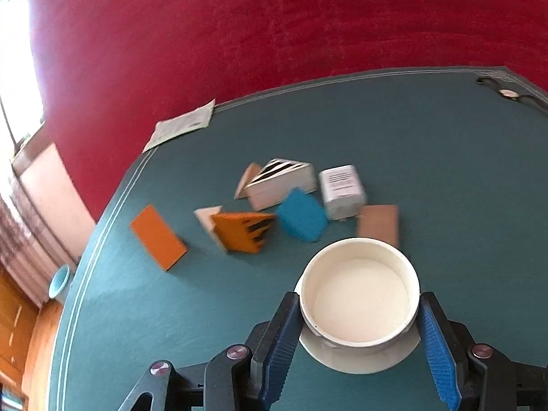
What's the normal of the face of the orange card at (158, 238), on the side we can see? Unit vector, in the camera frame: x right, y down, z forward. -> x=0.15, y=-0.22, z=-0.96
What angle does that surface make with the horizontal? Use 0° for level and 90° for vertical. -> 44°
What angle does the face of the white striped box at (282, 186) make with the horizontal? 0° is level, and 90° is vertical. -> 86°
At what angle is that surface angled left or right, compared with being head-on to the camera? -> 11° right
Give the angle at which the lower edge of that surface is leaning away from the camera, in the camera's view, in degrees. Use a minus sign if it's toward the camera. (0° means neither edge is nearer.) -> 31
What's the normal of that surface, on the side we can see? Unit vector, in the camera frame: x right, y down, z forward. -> x=0.15, y=0.55, z=-0.82
